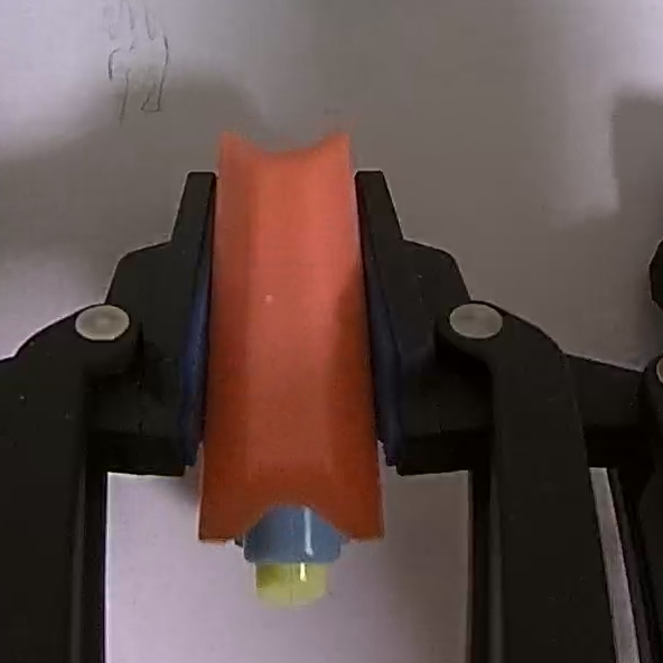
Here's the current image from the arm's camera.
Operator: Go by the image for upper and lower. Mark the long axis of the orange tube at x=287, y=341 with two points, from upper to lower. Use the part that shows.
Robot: x=287, y=135 and x=286, y=543
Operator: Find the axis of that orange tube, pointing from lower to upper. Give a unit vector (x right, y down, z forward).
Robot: [-0.04, -0.92, 0.40]
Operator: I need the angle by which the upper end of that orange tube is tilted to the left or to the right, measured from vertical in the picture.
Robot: 0°
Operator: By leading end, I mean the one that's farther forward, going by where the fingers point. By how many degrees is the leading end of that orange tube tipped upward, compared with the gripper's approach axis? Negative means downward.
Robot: 25
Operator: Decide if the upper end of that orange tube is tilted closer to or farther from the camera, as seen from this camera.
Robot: farther from the camera
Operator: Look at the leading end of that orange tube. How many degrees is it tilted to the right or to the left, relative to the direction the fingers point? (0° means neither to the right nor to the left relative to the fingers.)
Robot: 1° to the right
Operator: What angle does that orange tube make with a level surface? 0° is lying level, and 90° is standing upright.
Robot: 27°
